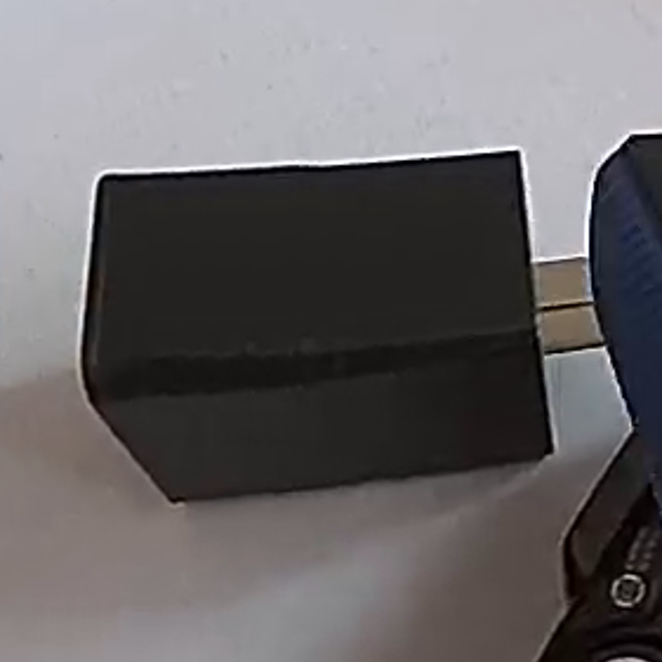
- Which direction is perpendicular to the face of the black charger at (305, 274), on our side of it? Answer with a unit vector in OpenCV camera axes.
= [-0.12, -0.41, -0.90]
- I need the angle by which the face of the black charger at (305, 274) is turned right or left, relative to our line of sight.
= left by 8 degrees
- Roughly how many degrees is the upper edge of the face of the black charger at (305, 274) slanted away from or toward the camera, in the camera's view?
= away by 27 degrees
